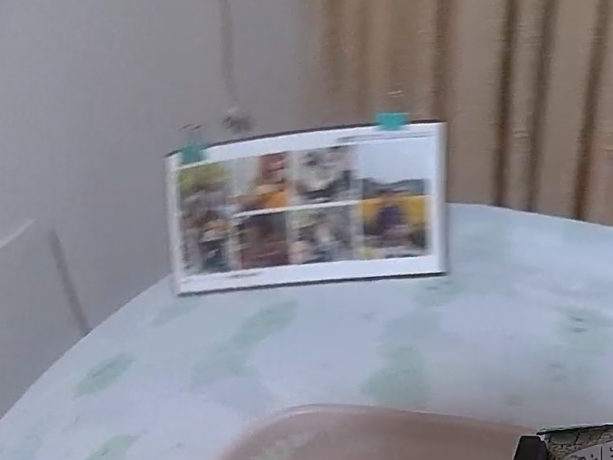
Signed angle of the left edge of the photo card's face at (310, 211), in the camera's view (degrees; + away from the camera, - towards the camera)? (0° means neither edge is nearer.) 16
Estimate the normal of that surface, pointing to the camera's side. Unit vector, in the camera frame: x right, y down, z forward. x=-0.28, y=0.08, z=-0.96
